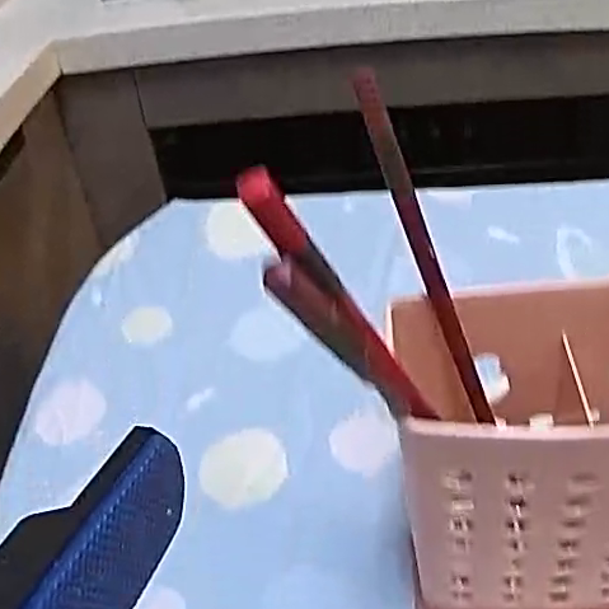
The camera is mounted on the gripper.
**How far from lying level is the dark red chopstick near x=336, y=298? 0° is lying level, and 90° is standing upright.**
70°

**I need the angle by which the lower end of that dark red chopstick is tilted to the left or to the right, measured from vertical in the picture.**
37° right

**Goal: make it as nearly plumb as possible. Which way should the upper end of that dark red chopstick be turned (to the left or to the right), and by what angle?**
Turn it 19° right

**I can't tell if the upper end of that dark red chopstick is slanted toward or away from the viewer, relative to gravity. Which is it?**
Toward

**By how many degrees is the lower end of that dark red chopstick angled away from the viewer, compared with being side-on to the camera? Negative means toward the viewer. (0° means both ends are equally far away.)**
49

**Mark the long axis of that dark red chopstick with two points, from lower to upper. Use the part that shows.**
x=431, y=422 and x=245, y=172

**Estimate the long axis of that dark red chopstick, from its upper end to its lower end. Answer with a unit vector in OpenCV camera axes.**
(0.44, 0.55, 0.71)

